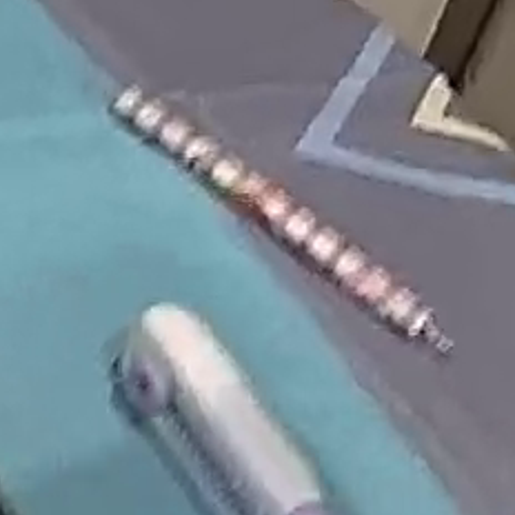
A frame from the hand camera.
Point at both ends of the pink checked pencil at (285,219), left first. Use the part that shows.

(117,94) and (449,348)

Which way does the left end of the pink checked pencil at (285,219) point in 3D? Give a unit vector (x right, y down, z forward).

[-0.78, -0.59, 0.20]

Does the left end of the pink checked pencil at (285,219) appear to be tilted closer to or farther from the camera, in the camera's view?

farther from the camera

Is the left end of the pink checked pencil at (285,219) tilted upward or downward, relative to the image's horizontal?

upward

